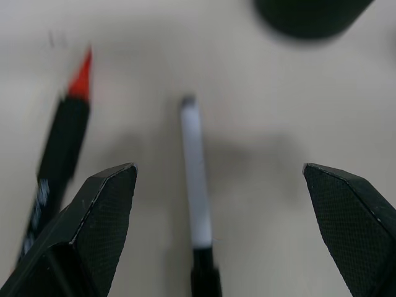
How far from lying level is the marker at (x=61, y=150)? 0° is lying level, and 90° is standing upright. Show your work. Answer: Ends: lower (x=28, y=262); upper (x=92, y=50)
Axis, upper to lower (right, down, forward): [-0.15, 0.96, -0.25]
Up: [0.01, -0.28, -0.96]
Result: 2 deg
